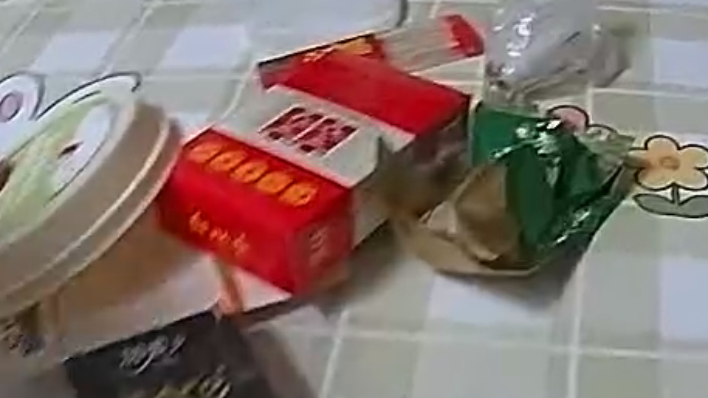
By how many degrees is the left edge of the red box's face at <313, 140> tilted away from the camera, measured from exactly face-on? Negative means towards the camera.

5

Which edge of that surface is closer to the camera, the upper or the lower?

Lower.

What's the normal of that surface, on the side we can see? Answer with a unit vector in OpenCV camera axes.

[-0.03, -0.80, -0.60]

